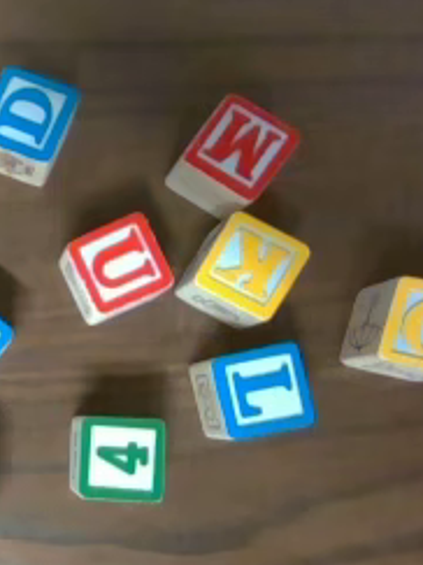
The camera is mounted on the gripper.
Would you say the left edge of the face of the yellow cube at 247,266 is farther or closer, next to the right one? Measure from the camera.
closer
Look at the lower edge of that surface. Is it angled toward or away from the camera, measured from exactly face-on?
toward
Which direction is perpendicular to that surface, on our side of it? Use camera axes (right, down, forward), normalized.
[0.28, -0.15, -0.95]
